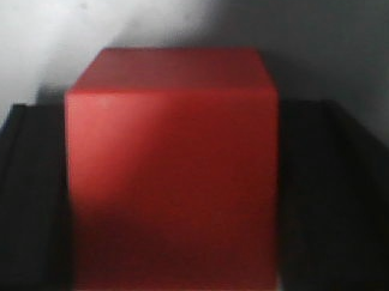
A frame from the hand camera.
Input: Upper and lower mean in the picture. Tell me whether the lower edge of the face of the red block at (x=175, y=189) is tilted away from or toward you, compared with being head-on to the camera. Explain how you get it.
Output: Normal (right, down, forward): x=0.04, y=0.34, z=-0.94
Result: away
